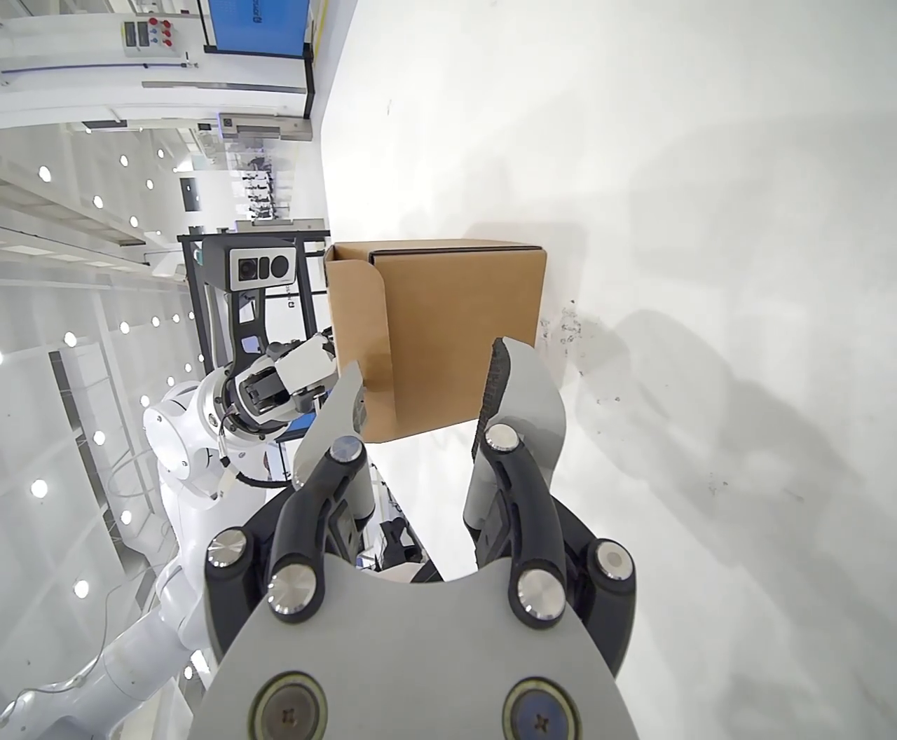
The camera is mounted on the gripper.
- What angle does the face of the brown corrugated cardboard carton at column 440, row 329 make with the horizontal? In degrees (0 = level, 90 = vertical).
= 89 degrees
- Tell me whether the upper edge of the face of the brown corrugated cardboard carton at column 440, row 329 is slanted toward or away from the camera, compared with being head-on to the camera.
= toward
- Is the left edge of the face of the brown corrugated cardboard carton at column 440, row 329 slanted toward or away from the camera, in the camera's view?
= toward
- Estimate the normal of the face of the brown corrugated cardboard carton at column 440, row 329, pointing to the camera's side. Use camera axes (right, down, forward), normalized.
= x=0.42, y=0.43, z=-0.80
